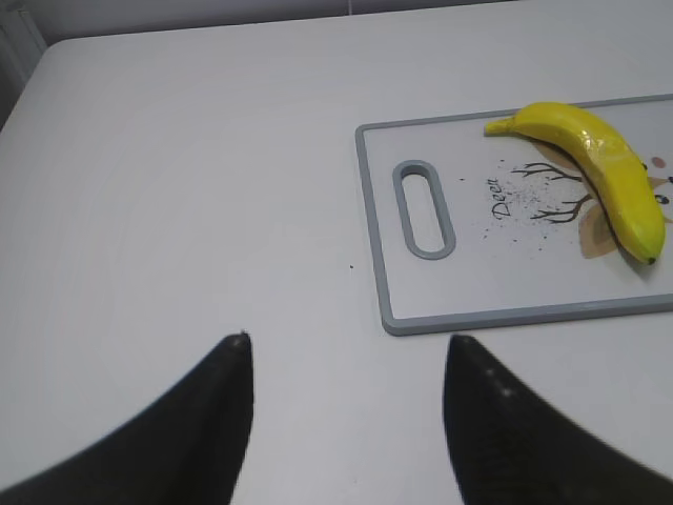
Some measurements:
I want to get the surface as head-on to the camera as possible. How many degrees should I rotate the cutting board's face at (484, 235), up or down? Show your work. Normal (right, down, forward): x=-0.06, y=-0.59, z=-0.80
Result: Turn it 39 degrees down.
